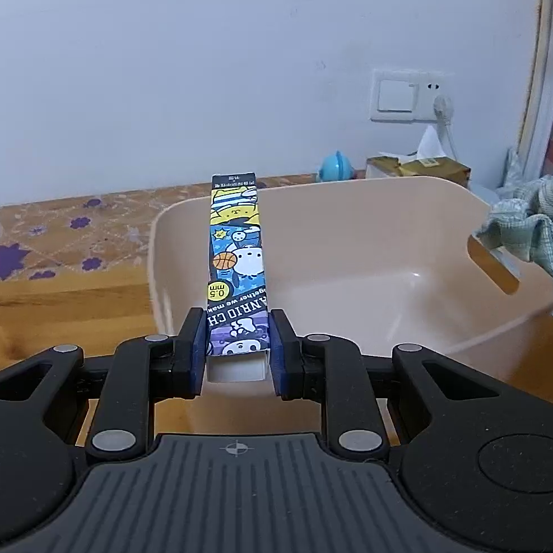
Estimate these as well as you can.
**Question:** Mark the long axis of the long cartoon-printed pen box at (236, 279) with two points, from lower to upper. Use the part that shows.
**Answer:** (238, 385) and (233, 173)

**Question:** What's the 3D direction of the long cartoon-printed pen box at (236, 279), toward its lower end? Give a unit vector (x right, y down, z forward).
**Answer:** [0.09, 0.74, -0.67]

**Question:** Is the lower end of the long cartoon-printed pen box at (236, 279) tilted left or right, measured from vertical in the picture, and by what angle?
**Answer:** 1 degree right.

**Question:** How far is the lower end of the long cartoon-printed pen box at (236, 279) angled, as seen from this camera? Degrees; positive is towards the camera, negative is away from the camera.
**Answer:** 45

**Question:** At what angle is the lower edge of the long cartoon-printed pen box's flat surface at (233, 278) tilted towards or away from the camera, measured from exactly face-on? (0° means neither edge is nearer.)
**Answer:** 42 degrees towards the camera.

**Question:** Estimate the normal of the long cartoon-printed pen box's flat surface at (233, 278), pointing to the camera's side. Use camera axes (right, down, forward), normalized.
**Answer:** [0.00, -0.67, -0.74]

